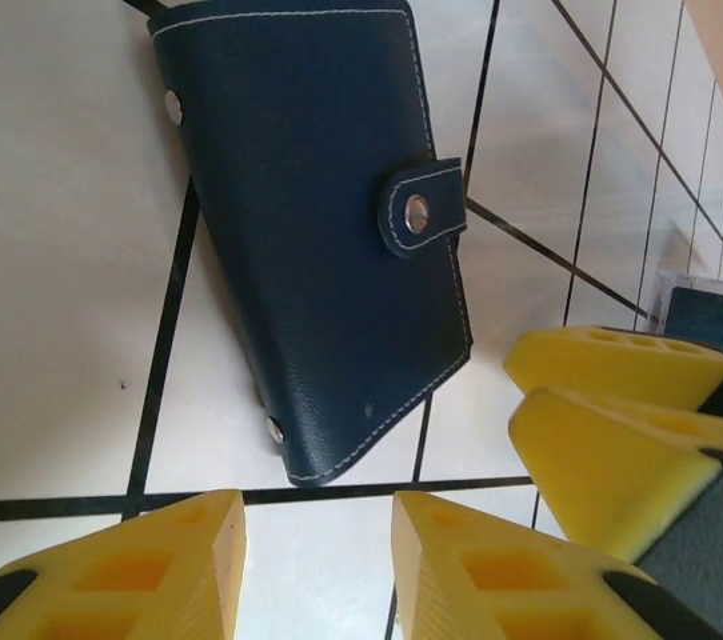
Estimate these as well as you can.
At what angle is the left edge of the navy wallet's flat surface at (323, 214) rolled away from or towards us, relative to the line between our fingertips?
Towards by 41 degrees
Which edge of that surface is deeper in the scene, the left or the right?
Right
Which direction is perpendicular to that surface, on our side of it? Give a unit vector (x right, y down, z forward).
(0.72, 0.08, -0.68)
